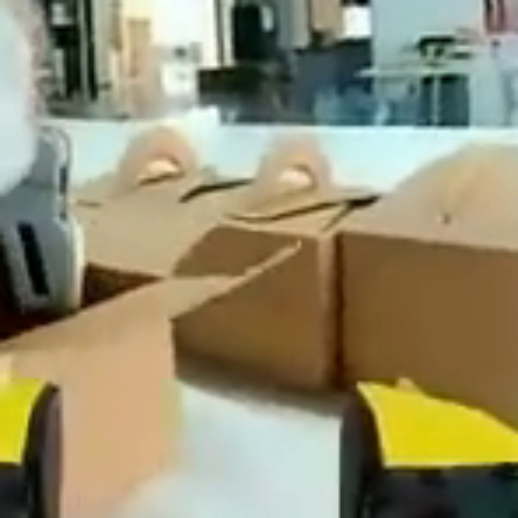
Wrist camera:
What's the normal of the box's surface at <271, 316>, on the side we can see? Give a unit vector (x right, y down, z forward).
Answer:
(-0.58, 0.28, -0.76)
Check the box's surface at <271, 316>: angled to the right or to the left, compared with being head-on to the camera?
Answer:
To the left.
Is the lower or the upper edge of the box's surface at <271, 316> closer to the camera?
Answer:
The upper edge.
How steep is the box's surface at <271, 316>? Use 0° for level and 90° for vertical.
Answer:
88°.
